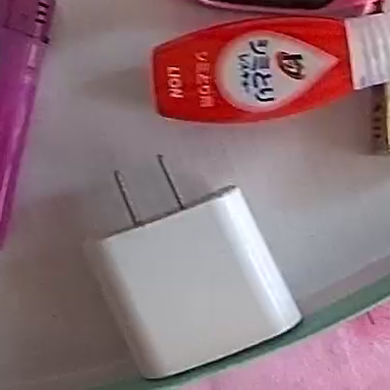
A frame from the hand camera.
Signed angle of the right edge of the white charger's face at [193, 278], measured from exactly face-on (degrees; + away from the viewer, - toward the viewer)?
3
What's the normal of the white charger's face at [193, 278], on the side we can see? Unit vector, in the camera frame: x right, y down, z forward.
x=0.05, y=0.03, z=-1.00
